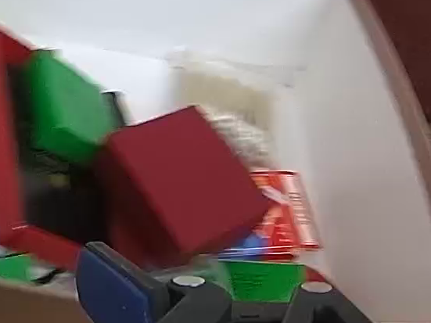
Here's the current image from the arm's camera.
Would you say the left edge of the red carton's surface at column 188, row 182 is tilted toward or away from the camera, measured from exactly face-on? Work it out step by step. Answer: Normal (right, down, forward): x=0.36, y=-0.60, z=-0.72
Result: Toward the camera
